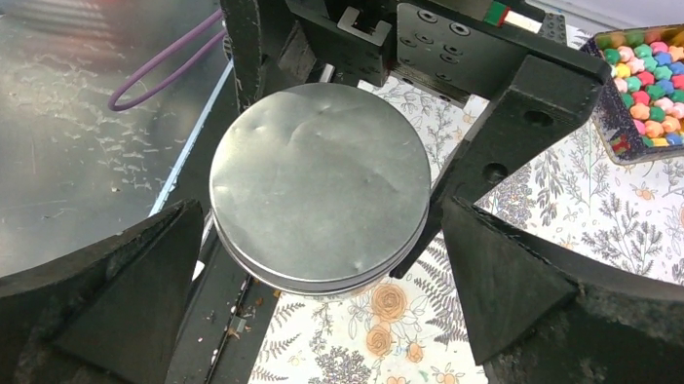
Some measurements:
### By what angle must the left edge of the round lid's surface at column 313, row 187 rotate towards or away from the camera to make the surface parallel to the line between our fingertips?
turn it towards the camera by 1°

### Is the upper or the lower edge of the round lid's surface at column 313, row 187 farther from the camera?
the upper edge

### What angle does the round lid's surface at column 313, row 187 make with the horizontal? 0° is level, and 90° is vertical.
7°

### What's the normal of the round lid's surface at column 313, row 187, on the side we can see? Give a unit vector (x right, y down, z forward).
(0.01, -0.33, -0.94)

